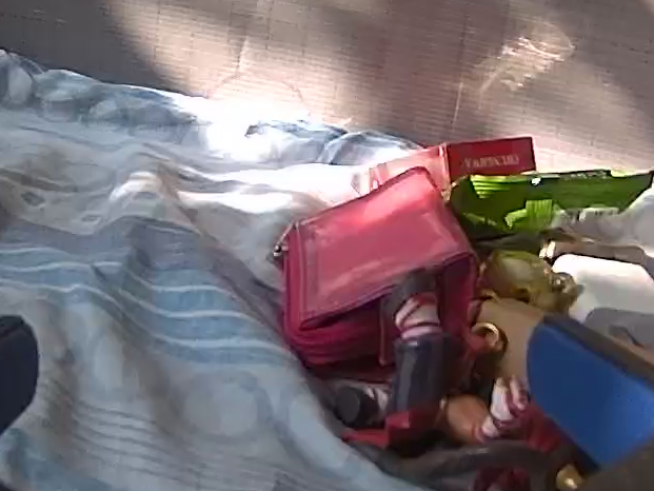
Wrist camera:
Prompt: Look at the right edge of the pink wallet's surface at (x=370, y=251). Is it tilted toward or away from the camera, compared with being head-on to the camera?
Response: toward

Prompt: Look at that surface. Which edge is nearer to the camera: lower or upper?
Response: lower

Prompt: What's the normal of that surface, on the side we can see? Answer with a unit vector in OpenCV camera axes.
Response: x=-0.41, y=-0.84, z=-0.37

